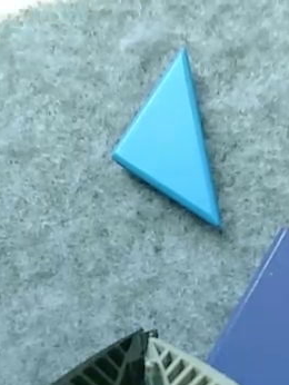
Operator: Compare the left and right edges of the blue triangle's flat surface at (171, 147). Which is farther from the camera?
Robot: left
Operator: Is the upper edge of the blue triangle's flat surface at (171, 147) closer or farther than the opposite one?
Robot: farther
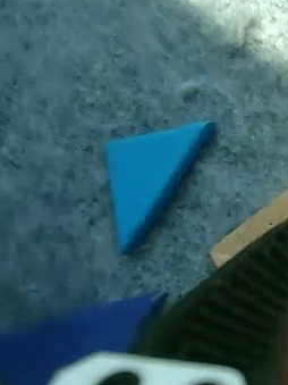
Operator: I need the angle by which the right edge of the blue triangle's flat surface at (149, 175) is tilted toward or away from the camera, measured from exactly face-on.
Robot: toward by 28°
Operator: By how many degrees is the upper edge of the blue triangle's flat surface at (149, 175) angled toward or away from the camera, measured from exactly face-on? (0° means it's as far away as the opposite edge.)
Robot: 0°
